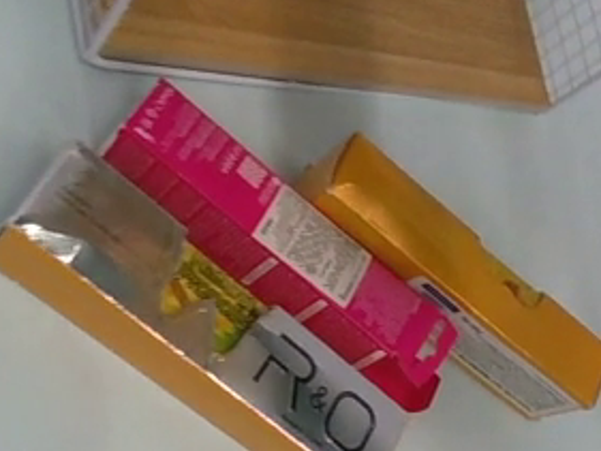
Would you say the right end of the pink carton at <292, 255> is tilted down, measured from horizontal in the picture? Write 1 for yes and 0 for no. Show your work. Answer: Ends: right <448, 379>; left <126, 122>
Result: 1
